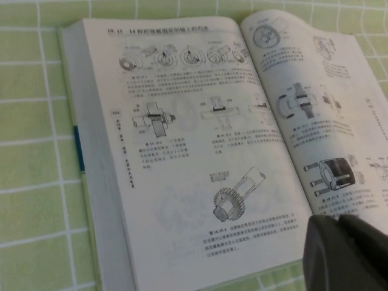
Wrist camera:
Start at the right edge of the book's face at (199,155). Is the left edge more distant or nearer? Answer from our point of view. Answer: Nearer
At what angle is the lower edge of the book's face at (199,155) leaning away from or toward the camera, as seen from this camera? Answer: Toward by 30°
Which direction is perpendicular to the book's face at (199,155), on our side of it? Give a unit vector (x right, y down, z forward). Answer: x=0.26, y=-0.51, z=-0.82
